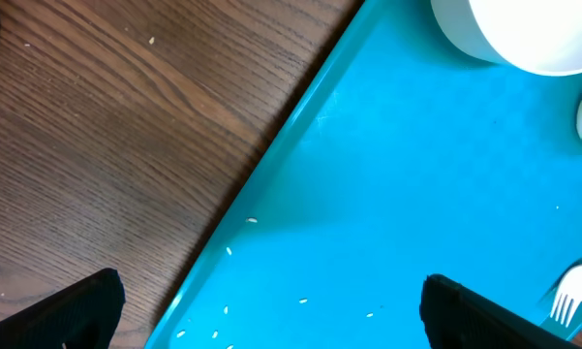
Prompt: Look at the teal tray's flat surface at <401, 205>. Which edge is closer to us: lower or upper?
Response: the upper edge

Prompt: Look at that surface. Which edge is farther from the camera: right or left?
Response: the right edge

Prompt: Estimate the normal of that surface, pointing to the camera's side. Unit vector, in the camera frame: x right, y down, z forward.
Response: x=0.19, y=0.27, z=-0.94

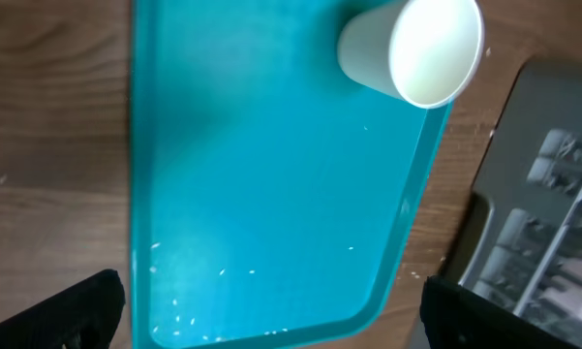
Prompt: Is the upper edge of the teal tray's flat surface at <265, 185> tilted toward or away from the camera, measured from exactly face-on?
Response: toward the camera

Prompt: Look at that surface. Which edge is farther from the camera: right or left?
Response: the right edge

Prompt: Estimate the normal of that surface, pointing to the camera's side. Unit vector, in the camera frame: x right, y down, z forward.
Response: x=0.39, y=0.36, z=-0.85

